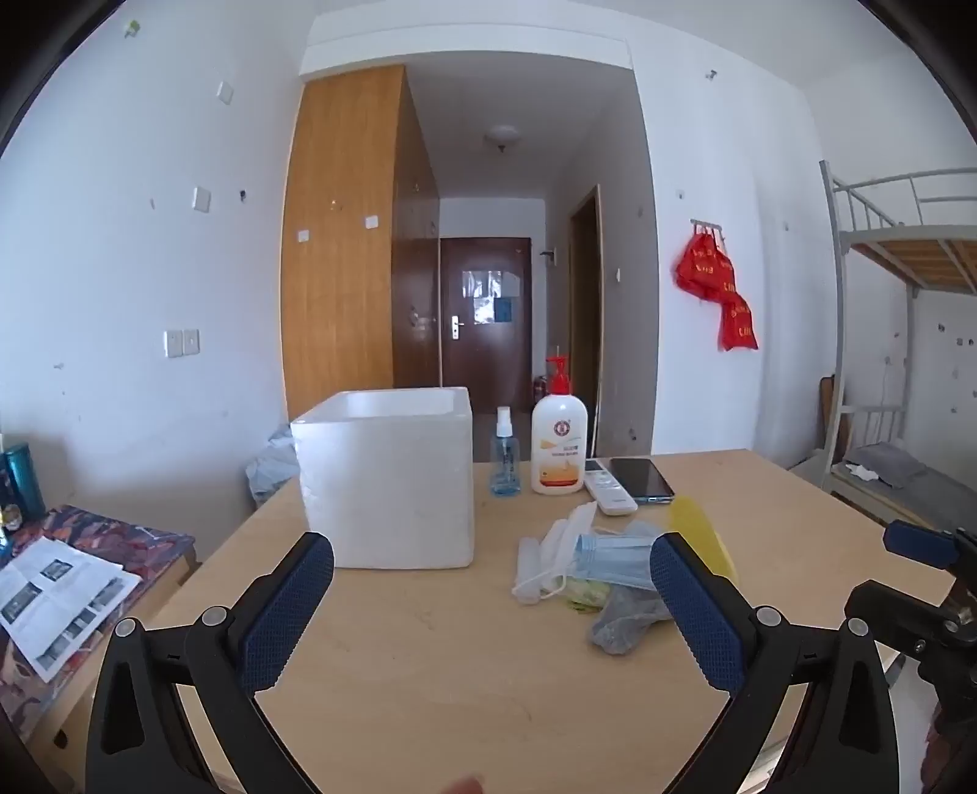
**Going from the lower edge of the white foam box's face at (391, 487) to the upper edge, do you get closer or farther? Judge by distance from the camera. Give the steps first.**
Normal (right, down, forward): x=0.09, y=0.18, z=-0.98
Result: closer

